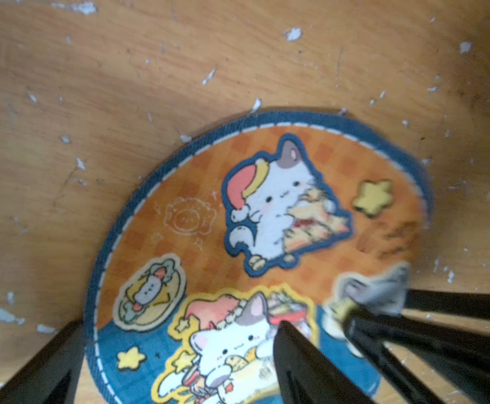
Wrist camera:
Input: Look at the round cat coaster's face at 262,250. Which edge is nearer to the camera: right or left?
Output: The left edge.
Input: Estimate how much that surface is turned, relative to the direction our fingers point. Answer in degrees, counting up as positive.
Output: 14
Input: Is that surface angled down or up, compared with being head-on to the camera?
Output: Down.
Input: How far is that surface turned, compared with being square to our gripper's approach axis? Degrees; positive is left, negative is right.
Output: -16
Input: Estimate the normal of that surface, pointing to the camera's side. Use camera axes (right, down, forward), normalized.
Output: x=0.56, y=0.22, z=-0.80
